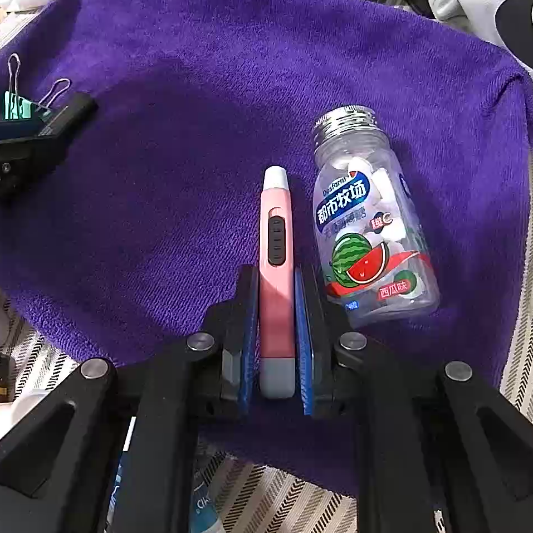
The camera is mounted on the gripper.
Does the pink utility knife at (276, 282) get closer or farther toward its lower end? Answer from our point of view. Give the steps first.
Ends: lower (276, 398); upper (276, 166)
Axis, upper to lower (right, down, forward): (-0.01, 0.95, -0.32)
Result: Closer
